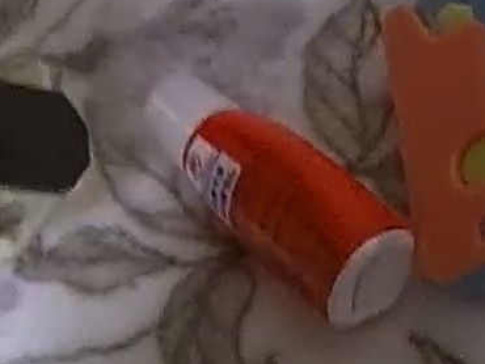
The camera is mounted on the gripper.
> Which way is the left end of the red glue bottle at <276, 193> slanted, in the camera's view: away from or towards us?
away from us
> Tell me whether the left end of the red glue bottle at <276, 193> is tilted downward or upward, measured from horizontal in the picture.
upward
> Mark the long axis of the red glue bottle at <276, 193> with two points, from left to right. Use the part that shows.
<151, 93> and <402, 293>
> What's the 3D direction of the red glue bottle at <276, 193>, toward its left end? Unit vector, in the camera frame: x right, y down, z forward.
x=-0.59, y=-0.48, z=0.65
